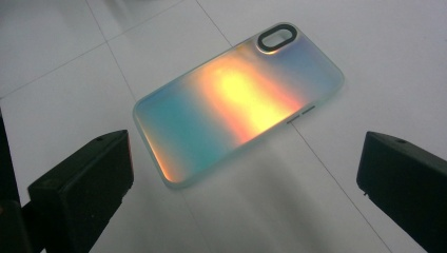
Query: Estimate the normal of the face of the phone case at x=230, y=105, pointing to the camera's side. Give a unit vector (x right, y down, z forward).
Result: [-0.10, -0.29, -0.95]
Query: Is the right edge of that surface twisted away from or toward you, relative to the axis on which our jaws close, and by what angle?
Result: 6 degrees toward
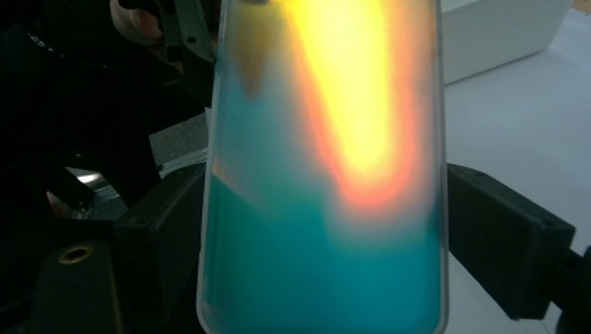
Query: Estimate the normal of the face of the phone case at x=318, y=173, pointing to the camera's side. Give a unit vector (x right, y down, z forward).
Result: [0.00, -0.12, -0.99]
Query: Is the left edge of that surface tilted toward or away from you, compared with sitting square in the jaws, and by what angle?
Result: 0 degrees
